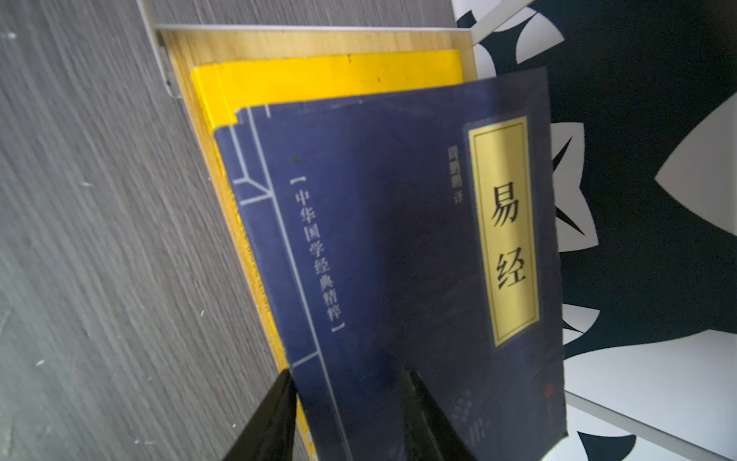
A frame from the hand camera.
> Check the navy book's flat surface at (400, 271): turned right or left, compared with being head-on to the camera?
right
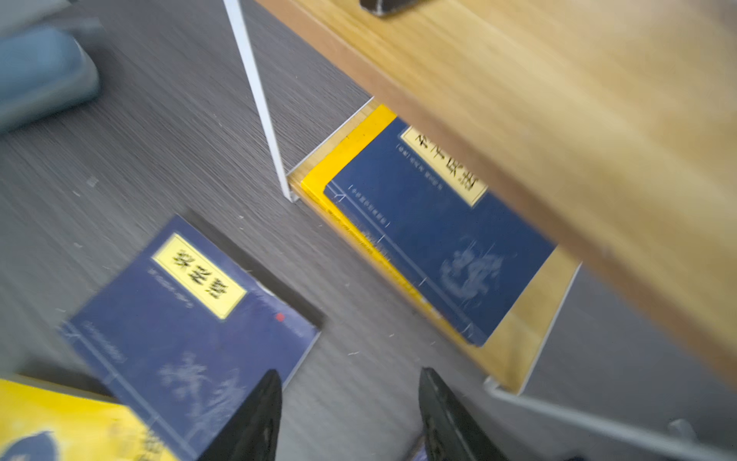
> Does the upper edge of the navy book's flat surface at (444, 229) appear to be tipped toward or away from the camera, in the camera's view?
away
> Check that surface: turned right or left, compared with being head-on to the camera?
right
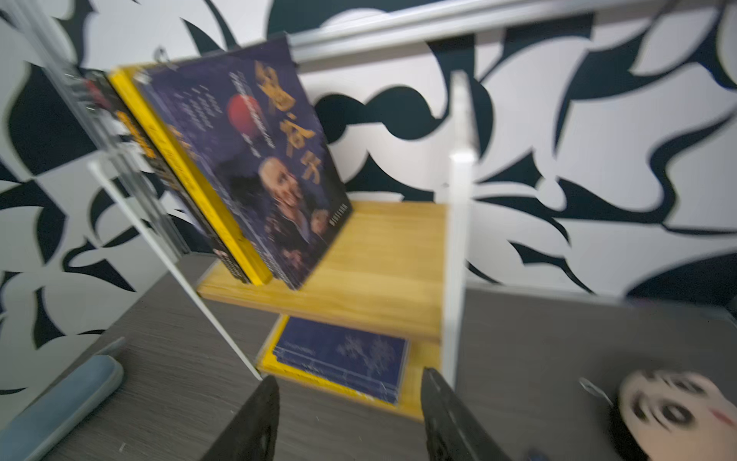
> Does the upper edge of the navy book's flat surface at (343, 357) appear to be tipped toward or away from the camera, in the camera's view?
away
